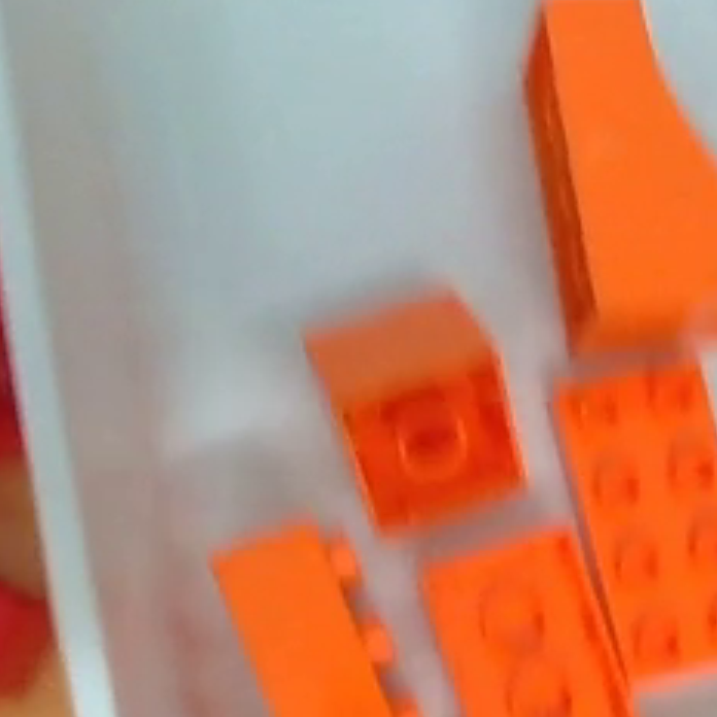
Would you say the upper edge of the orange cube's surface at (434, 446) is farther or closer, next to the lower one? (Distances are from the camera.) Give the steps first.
Normal (right, down, forward): [0.12, 0.30, -0.95]
Result: Closer
